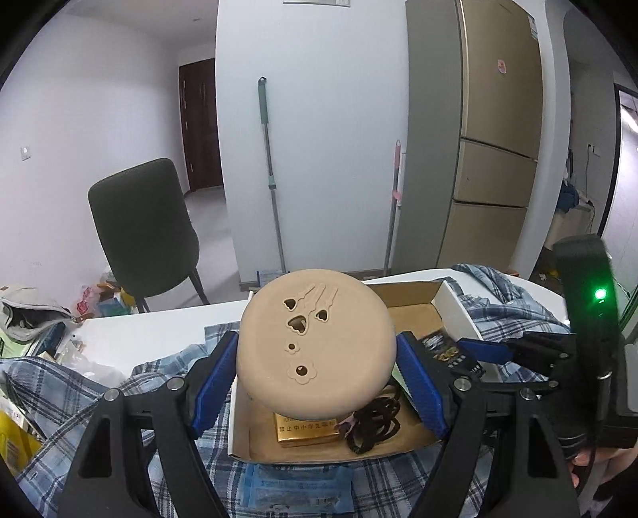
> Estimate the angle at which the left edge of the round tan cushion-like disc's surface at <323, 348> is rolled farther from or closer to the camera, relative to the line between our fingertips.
1° closer.
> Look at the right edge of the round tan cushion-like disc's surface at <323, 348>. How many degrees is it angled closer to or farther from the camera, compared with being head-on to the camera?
3° farther.
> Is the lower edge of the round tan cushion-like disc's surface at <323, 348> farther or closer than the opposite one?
Closer.
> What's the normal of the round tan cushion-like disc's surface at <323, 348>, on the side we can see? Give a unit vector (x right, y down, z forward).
(0.03, -0.67, -0.74)
